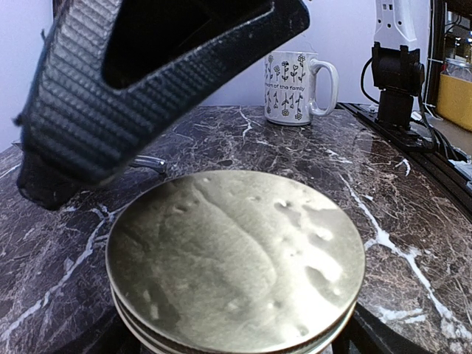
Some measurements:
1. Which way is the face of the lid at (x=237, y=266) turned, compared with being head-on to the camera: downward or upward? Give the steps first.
Normal (right, down, forward): (0.04, -0.85, -0.53)
Result: upward
